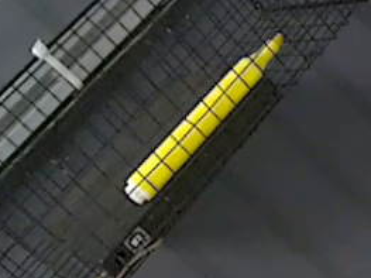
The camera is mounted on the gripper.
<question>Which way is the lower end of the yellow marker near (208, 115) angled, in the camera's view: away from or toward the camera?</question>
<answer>Toward.</answer>
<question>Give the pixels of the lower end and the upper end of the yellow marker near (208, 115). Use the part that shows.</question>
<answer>(131, 199) and (281, 36)</answer>
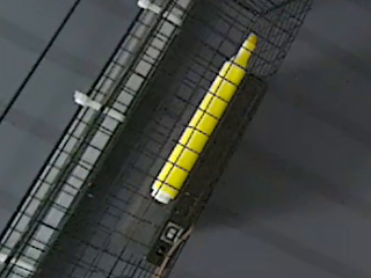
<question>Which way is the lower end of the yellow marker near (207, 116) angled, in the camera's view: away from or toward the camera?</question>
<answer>Toward.</answer>
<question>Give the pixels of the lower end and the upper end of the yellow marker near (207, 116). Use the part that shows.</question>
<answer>(158, 201) and (255, 35)</answer>
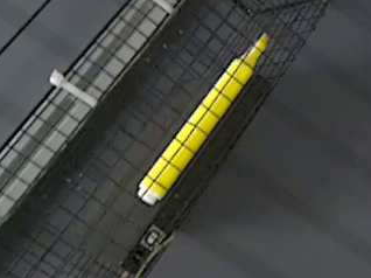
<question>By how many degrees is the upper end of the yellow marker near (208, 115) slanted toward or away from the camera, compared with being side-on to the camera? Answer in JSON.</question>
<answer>{"direction": "away", "degrees": 15}</answer>
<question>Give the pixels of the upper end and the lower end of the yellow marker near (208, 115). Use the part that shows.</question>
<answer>(267, 35) and (143, 201)</answer>
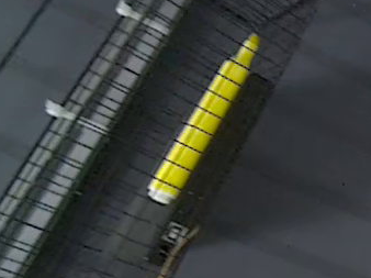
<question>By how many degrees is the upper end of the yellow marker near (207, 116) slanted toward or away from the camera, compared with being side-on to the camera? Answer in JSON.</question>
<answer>{"direction": "away", "degrees": 14}</answer>
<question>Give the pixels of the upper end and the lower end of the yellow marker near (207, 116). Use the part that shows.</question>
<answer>(256, 34) and (156, 201)</answer>
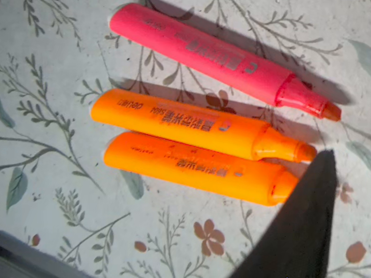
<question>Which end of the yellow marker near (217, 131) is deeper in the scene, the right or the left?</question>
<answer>Left.</answer>
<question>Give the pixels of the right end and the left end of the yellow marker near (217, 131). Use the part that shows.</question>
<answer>(315, 156) and (96, 100)</answer>
